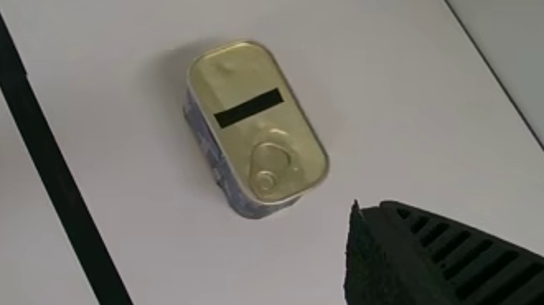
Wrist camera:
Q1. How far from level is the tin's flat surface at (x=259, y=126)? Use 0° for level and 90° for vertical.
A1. 2°

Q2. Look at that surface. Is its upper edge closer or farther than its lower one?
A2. Farther

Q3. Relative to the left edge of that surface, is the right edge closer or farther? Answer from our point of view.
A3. Farther

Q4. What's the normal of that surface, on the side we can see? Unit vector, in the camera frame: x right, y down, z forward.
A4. (0.21, -0.32, -0.92)

